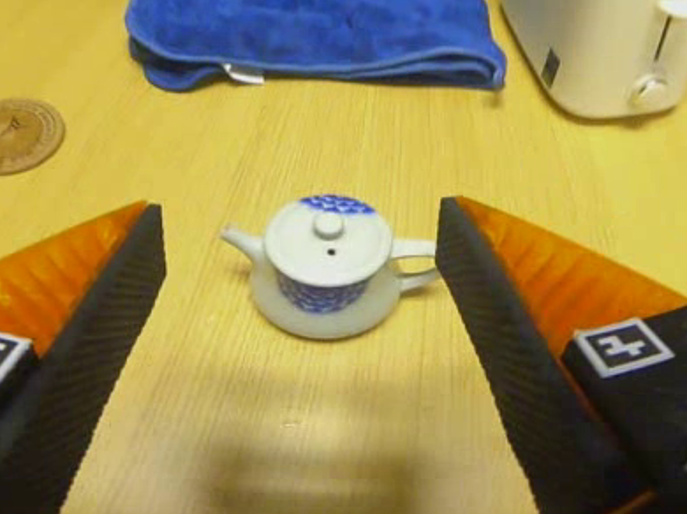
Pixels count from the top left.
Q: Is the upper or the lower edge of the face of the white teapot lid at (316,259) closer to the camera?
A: Lower.
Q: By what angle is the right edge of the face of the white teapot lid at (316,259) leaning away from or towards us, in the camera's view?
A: 4 degrees away.
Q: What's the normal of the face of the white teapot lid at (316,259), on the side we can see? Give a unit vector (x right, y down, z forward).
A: x=0.10, y=-0.31, z=-0.94
